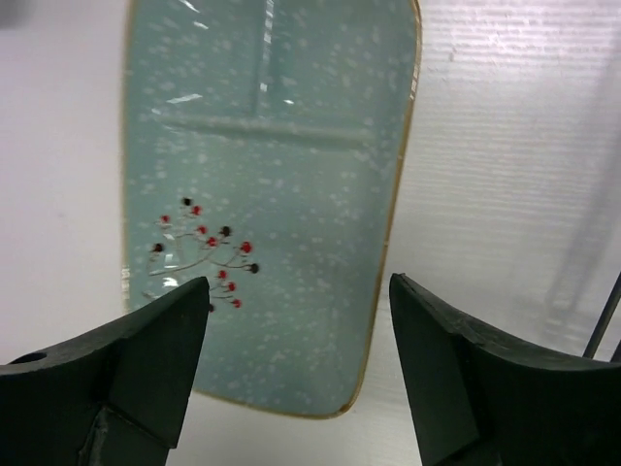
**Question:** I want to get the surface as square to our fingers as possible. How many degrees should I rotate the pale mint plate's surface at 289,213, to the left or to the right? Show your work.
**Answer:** Normal (right, down, forward): [-0.18, 0.20, -0.96]
Fingers: [0.00, -0.76, 0.65]
Result: Turn it 12 degrees right

